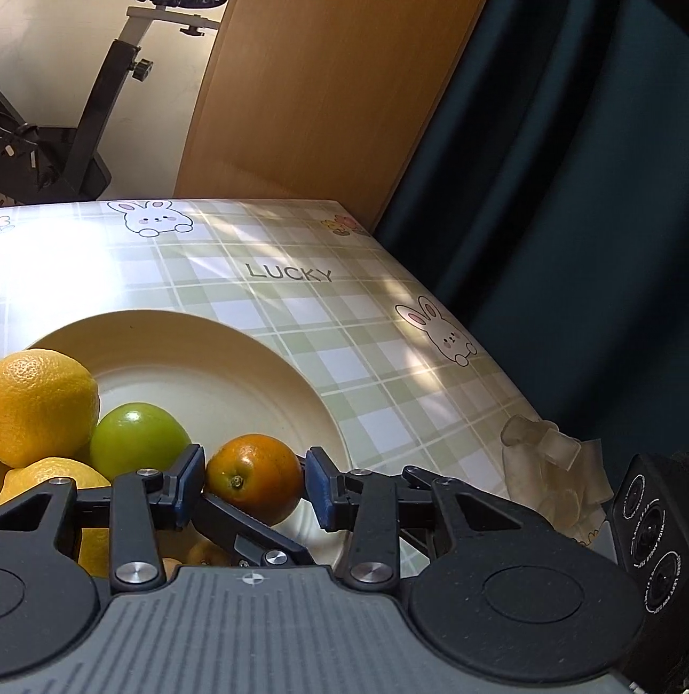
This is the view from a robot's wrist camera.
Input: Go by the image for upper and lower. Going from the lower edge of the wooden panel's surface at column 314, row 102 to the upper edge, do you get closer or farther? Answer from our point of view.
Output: Closer
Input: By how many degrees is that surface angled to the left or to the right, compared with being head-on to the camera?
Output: 5 deg right
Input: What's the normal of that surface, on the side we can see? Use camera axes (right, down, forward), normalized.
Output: (0.11, 0.70, -0.71)
